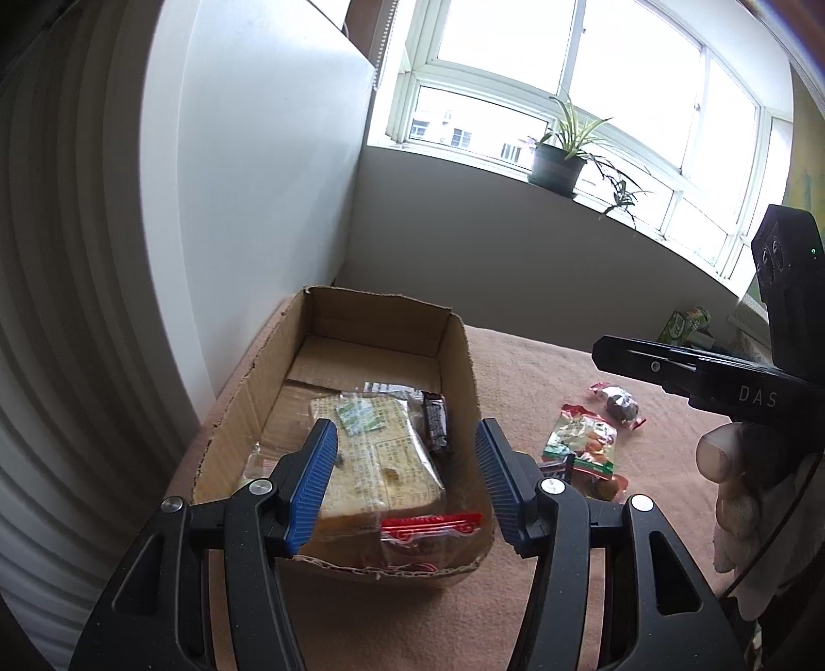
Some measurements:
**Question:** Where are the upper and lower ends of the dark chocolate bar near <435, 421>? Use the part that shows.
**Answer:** <432, 390> and <437, 452>

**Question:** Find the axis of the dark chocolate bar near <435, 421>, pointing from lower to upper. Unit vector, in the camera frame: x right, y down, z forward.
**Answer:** [-0.02, -0.58, 0.82]

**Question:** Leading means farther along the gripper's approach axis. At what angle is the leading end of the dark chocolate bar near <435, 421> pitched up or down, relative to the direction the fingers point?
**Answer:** up by 21°

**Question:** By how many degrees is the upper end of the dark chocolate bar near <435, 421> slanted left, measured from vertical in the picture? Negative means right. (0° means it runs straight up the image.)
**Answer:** 5

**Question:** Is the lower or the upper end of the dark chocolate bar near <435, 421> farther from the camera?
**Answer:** upper

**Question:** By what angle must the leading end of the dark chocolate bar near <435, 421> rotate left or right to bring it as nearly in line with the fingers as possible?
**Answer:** 0°

